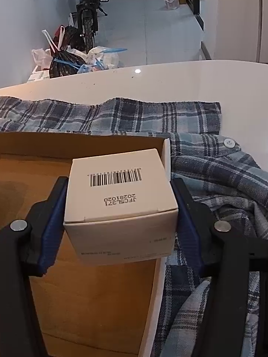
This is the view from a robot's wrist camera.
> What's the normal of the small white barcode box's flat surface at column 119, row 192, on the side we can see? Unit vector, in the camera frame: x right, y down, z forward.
x=-0.03, y=-0.70, z=-0.71
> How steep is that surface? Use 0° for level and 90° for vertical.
17°
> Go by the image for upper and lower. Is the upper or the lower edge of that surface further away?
The upper edge
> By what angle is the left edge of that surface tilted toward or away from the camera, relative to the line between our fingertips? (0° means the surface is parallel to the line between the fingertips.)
Away from the camera by 4°
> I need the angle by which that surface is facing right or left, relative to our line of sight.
Left by 5°
